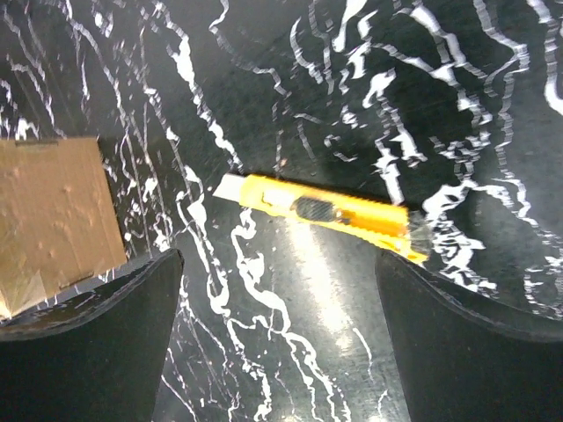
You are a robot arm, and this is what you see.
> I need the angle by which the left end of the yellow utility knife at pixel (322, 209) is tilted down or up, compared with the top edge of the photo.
Up by 15°
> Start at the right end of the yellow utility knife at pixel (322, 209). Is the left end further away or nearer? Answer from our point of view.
Further away
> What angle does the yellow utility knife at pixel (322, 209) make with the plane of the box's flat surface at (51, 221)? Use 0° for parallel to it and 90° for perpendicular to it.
70°
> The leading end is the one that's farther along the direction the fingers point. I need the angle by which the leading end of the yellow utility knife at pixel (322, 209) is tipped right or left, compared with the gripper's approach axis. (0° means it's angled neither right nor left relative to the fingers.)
Left by 67°
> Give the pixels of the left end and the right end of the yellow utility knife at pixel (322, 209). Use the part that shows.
(217, 181) and (434, 238)
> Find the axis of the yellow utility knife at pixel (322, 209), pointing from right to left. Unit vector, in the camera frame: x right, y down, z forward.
x=-0.92, y=-0.25, z=0.31
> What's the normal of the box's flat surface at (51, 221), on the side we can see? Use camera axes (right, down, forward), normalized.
x=0.93, y=-0.10, z=-0.36
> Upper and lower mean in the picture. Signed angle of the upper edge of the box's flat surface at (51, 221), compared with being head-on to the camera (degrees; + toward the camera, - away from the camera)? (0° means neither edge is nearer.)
-6
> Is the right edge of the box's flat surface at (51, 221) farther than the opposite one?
Yes
